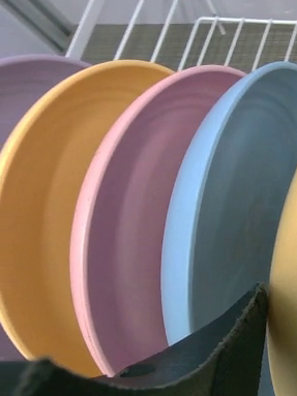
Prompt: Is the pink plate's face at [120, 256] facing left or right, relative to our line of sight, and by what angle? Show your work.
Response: Normal (right, down, forward): [0.82, 0.03, -0.56]
Result: 53 degrees right

